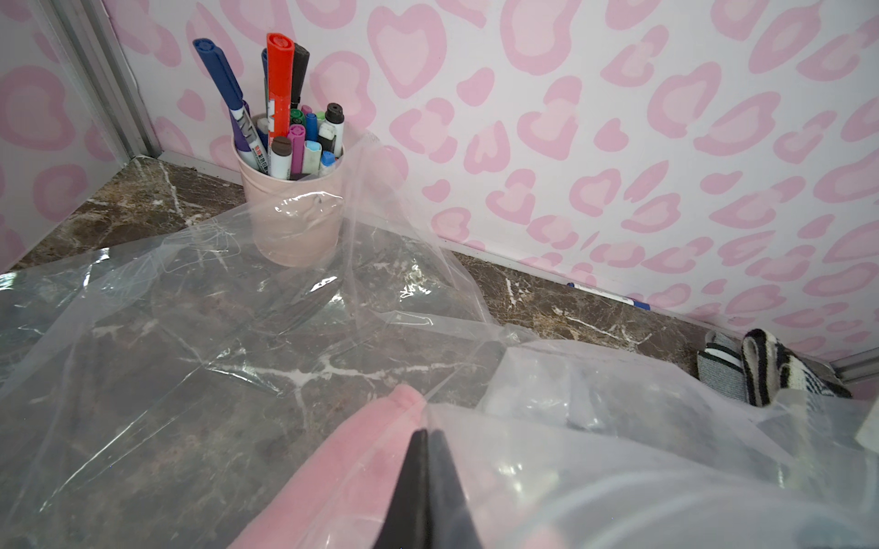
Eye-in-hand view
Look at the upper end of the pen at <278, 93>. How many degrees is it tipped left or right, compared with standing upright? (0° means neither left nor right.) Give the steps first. Ends: upper <279, 33>; lower <278, 146>
Axis, lower to upper (right, down, forward): [0.41, -0.52, -0.75]
Up: [0.32, -0.56, -0.77]
Result: right by 5°
